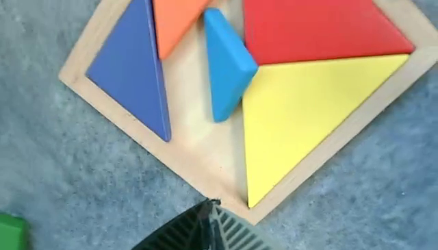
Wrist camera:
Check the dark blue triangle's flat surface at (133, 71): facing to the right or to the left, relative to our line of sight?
left
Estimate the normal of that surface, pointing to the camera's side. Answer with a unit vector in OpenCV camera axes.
[-0.13, 0.25, -0.96]
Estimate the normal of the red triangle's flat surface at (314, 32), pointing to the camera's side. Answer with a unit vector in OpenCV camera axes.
[-0.09, 0.25, -0.96]
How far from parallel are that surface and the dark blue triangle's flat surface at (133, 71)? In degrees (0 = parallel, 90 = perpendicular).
2 degrees
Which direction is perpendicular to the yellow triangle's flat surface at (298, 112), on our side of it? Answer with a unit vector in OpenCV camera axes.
[-0.10, 0.26, -0.96]
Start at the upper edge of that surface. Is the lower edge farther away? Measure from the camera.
yes
